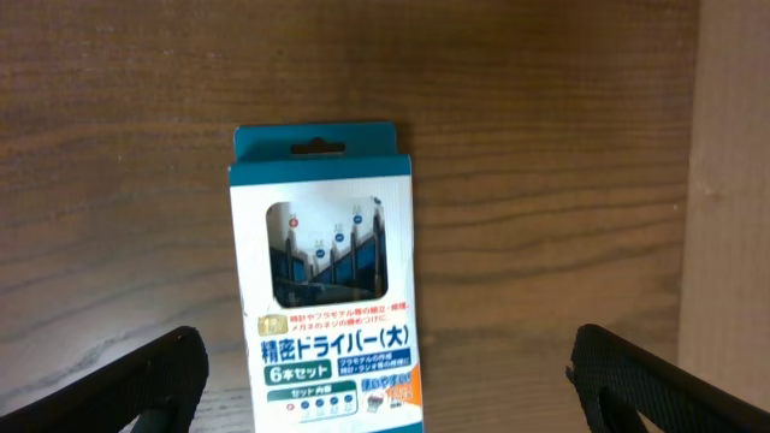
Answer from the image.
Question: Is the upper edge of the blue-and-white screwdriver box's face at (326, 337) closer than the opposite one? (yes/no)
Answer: Yes.

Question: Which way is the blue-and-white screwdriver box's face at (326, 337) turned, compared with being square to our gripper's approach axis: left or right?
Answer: Right.

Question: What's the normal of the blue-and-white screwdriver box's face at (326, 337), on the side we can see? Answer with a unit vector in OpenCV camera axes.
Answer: (0.17, 0.09, -0.98)

